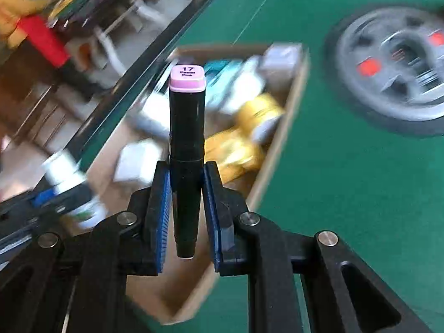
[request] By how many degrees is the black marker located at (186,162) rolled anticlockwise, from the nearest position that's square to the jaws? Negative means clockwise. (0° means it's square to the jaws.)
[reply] 0
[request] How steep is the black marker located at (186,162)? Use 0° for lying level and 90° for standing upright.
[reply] 52°
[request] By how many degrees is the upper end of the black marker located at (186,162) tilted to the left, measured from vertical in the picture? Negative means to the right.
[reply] 0
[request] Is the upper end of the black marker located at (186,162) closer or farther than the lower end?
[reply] Closer
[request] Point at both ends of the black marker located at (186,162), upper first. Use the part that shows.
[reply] (187,65) and (185,258)
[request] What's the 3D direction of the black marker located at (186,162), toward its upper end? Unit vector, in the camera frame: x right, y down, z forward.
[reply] x=0.07, y=-0.83, z=-0.56
